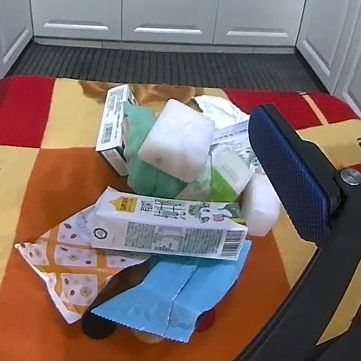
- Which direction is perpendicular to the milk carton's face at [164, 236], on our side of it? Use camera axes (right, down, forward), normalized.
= [0.05, 0.30, -0.95]
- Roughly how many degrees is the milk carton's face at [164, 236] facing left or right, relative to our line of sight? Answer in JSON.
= {"direction": "none", "degrees": 0}
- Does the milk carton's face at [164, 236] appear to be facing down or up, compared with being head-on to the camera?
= down
